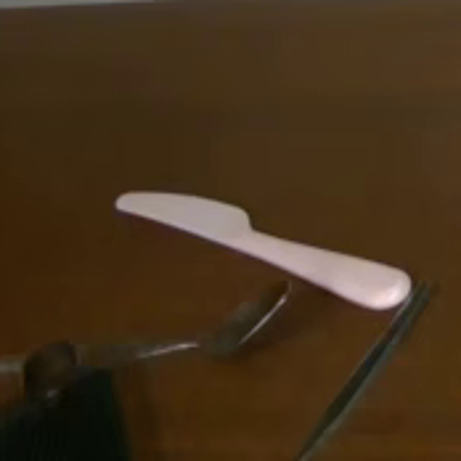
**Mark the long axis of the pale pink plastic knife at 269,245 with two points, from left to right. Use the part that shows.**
124,186 and 406,301

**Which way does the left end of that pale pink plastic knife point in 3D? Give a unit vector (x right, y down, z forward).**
x=-0.63, y=-0.28, z=0.73

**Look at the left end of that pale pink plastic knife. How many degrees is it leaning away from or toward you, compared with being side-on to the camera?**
Away by 45°.

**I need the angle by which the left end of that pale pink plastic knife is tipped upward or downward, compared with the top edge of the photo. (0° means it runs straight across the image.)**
Up by 22°.

